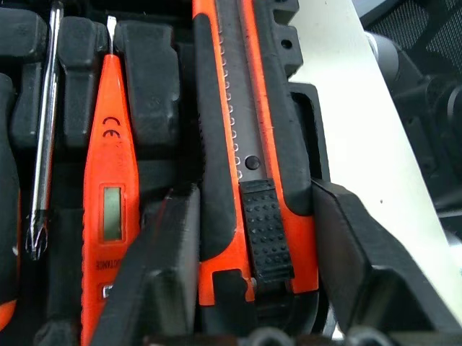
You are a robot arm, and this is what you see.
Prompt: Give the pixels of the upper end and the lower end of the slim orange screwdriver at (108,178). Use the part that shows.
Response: (117,18) and (101,343)

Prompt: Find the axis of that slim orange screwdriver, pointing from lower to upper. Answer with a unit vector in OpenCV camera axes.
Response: x=-0.07, y=-0.96, z=0.28

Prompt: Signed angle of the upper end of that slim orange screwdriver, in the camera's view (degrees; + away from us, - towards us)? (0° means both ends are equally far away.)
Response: 20

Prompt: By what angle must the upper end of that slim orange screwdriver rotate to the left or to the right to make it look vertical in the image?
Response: Turn it 3° to the left

